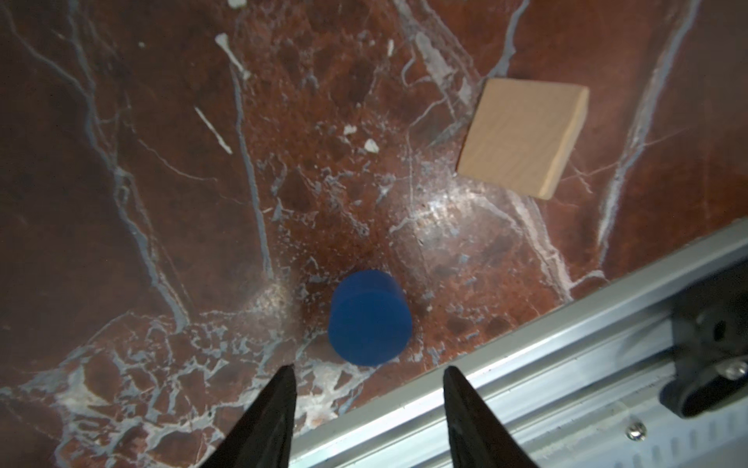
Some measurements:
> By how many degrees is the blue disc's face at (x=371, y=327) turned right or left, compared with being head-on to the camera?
Right by 5 degrees.
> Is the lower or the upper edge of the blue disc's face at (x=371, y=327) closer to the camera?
The upper edge.
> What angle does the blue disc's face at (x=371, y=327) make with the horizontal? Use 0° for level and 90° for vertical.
2 degrees.
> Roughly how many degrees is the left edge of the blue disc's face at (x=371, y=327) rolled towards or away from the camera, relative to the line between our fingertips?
Towards the camera by 4 degrees.
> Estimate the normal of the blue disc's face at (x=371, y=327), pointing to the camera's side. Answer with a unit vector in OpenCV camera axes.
[0.08, 0.29, -0.95]
